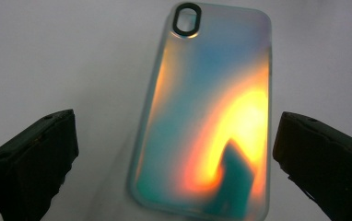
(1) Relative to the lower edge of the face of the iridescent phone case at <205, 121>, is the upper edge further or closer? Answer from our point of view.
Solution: further
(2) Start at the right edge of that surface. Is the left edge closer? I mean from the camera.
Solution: yes
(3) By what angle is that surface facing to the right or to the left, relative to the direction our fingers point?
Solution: 0 degrees
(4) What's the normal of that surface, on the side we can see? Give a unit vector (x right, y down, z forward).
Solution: x=0.08, y=-0.35, z=-0.93
